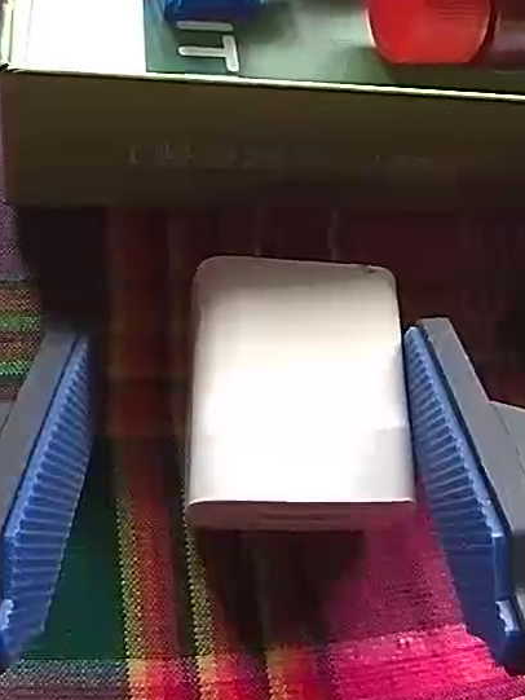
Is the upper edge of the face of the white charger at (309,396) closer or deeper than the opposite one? Deeper
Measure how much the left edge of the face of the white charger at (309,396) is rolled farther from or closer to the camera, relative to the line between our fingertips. Closer to the camera by 6 degrees
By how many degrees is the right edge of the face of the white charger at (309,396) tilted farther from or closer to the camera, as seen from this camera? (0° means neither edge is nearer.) Farther from the camera by 12 degrees
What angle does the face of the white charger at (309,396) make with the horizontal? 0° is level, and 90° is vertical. 3 degrees
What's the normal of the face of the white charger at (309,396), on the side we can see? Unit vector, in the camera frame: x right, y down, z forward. [0.14, -0.39, -0.91]
